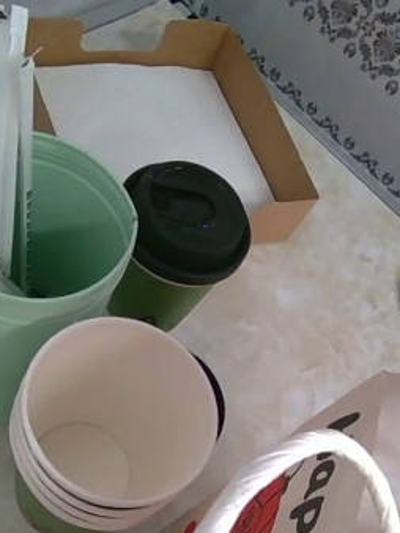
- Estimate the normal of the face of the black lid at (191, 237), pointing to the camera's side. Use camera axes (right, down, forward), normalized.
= [0.37, -0.55, -0.75]
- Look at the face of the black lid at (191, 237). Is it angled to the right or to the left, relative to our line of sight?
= right
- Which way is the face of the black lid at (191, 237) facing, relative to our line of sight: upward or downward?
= up
